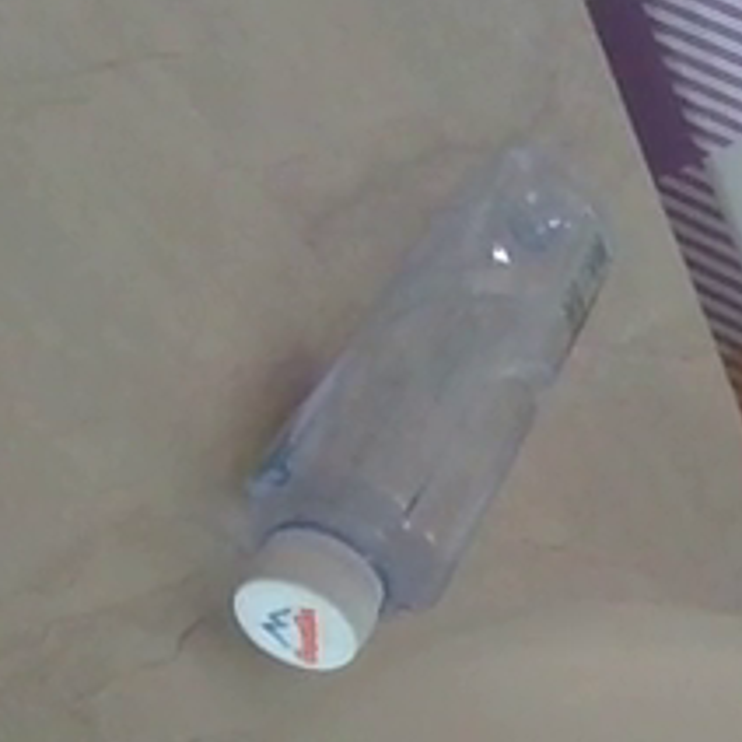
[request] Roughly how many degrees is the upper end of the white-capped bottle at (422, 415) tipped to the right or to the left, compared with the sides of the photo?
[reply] to the right by 30 deg
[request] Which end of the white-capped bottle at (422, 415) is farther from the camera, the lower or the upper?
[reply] the upper end
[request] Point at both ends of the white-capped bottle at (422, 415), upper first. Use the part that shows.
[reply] (566, 167) and (281, 660)
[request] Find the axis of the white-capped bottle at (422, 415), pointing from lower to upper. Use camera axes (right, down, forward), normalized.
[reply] [0.41, -0.64, 0.66]
